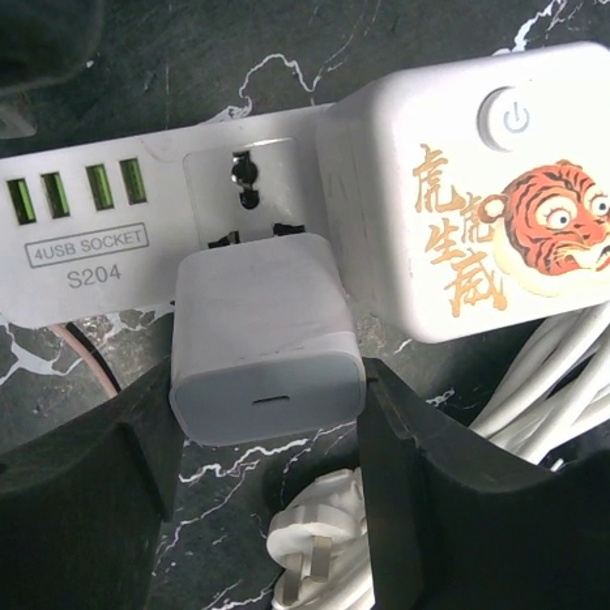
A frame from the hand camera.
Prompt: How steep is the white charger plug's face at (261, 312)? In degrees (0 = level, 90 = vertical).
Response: 60°

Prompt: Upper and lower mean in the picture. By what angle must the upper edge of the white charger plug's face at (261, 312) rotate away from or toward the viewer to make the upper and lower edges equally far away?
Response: turn it 45° toward the viewer

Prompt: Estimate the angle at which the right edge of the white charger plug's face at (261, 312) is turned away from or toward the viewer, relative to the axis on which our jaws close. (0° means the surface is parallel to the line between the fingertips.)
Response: 5° toward the viewer

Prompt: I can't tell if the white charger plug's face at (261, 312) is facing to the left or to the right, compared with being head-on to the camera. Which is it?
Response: to the left

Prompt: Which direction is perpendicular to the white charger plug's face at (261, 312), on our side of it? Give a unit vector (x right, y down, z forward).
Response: (-0.08, -0.71, -0.70)

